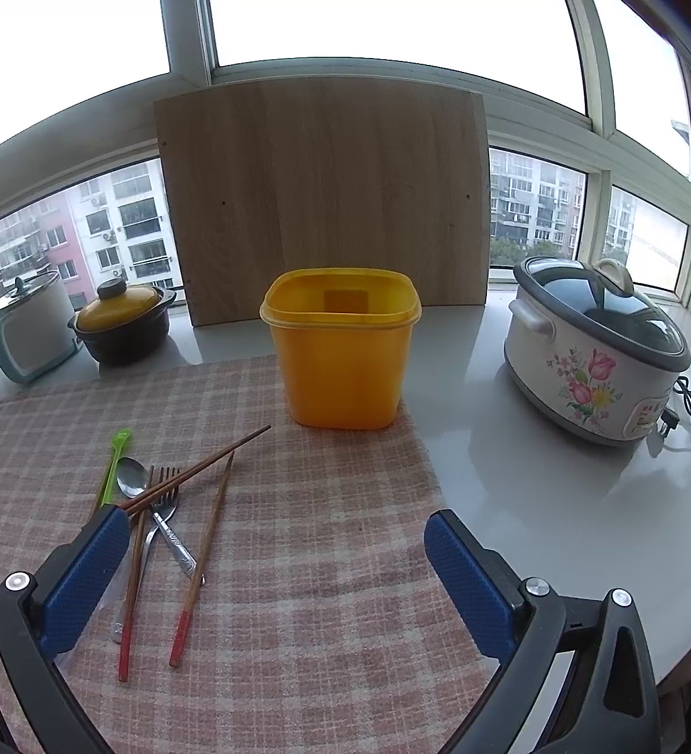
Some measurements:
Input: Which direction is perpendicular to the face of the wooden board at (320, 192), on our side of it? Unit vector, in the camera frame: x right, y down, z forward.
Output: x=0.17, y=0.49, z=-0.85
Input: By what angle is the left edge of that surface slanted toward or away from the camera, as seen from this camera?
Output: 7 deg toward
